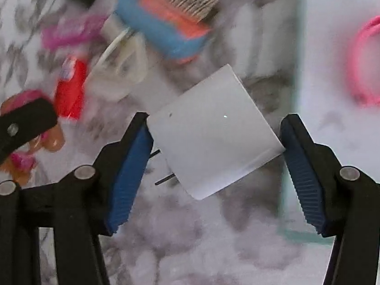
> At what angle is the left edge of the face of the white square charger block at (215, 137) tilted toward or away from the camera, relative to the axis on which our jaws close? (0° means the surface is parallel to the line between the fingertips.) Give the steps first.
Normal (right, down, forward): (-0.23, 0.14, -0.96)
Line between the fingertips: (1.00, 0.02, -0.08)
Result: 9 degrees away.
